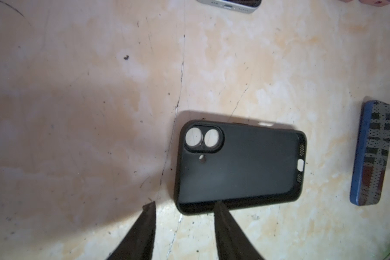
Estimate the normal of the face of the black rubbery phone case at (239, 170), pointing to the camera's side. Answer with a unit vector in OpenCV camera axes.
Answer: x=0.39, y=0.06, z=-0.92
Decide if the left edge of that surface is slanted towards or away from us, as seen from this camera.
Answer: towards
